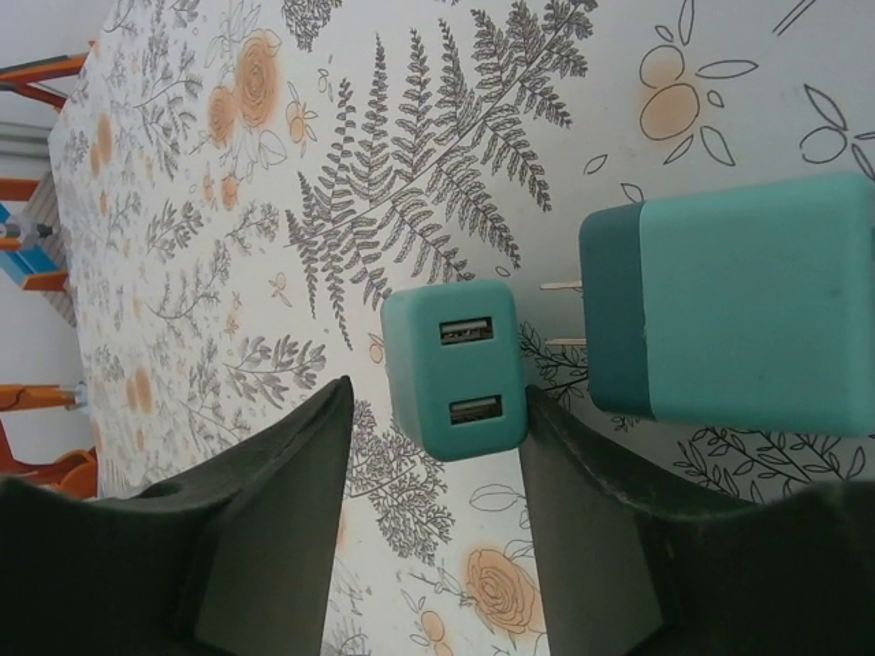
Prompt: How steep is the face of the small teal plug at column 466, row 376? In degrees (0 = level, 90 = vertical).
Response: 55°.

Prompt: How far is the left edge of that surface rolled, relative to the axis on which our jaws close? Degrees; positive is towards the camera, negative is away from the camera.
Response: 9

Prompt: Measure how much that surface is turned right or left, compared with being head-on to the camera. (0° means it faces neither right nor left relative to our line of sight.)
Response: Right by 12°.

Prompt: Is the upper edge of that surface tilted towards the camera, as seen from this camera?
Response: Yes.

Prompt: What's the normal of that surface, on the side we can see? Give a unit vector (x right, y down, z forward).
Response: x=0.15, y=0.10, z=-0.98

